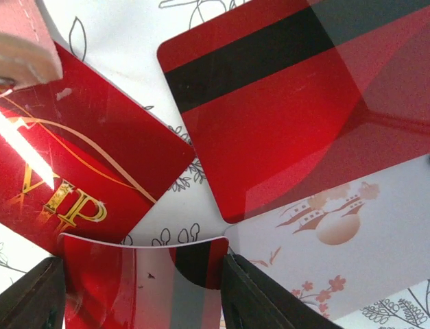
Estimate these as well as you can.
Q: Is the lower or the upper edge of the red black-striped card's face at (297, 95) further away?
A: the lower edge
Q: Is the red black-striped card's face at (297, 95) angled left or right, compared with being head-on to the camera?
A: right
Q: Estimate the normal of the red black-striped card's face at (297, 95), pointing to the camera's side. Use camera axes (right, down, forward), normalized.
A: (0.21, 0.36, -0.91)
